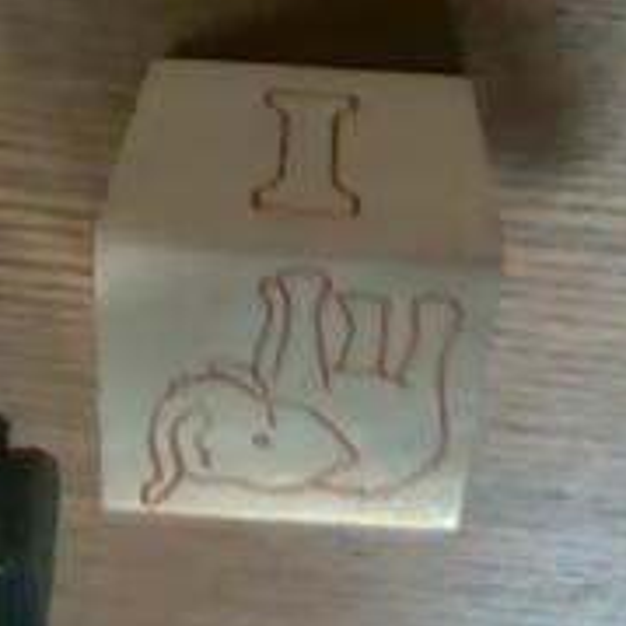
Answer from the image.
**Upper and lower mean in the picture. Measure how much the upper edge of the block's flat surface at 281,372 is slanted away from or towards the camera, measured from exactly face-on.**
Towards the camera by 31 deg.

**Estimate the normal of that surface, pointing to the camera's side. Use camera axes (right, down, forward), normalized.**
(0.01, 0.48, -0.88)

